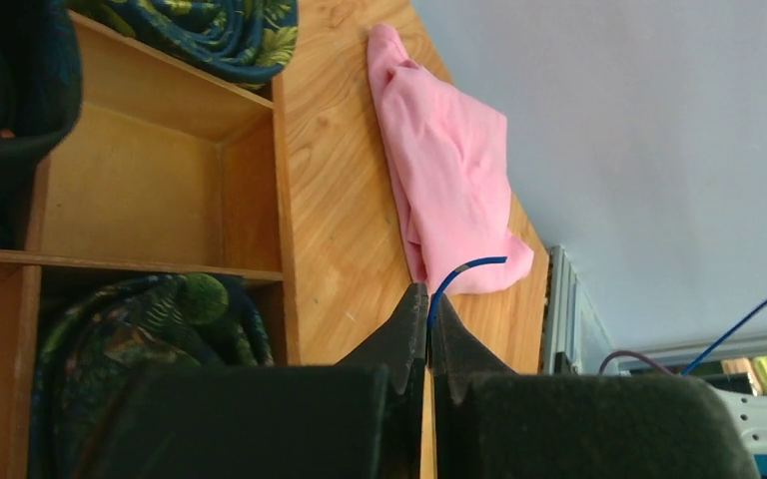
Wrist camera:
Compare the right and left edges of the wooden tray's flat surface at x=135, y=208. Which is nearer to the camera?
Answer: left
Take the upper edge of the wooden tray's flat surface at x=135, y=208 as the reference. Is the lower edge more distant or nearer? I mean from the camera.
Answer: nearer
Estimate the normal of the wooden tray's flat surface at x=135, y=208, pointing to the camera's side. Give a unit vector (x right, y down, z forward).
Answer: x=0.76, y=-0.27, z=-0.60
